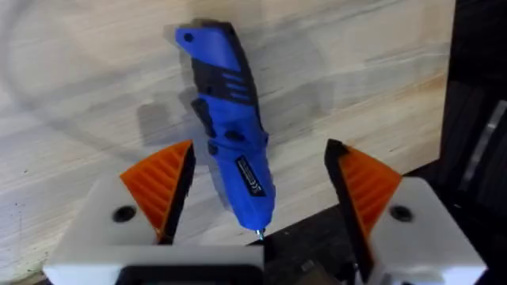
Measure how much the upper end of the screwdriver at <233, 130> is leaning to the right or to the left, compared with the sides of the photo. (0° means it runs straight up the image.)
to the left by 15°
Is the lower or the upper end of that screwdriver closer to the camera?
the upper end
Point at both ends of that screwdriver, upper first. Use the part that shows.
<203, 18> and <263, 239>
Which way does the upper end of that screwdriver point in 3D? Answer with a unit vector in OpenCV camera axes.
(-0.22, -0.89, -0.41)
